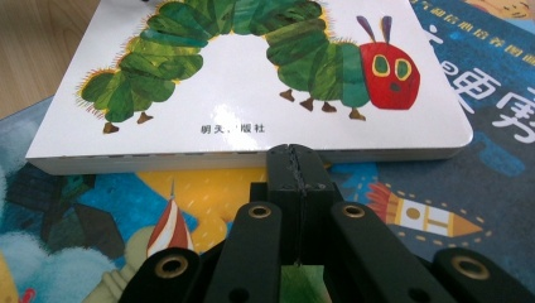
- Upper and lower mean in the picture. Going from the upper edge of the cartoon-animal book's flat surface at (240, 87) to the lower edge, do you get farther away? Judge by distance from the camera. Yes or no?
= No.
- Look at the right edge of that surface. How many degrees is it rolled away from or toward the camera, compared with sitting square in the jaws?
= Toward by 1 degree.
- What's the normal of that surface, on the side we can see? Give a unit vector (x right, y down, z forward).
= [-0.01, -0.49, -0.87]
